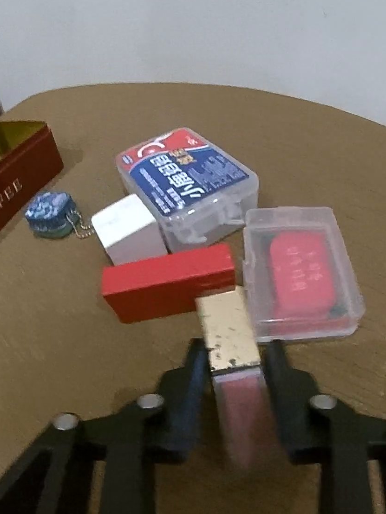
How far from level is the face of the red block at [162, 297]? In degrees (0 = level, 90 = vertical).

83°

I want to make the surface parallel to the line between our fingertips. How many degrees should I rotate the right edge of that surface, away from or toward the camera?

turn it toward the camera by 13°

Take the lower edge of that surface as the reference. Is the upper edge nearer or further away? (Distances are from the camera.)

nearer

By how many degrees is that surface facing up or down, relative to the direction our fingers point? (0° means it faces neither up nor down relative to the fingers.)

down by 35°

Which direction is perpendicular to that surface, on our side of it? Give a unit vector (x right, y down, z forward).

[0.11, 0.71, -0.69]

